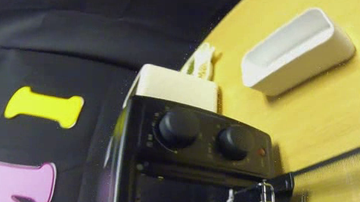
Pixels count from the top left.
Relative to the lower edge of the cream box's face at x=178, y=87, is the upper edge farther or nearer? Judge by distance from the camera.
farther
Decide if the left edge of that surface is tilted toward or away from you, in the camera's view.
toward
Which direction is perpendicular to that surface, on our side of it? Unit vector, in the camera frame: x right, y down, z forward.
[0.39, -0.52, -0.76]
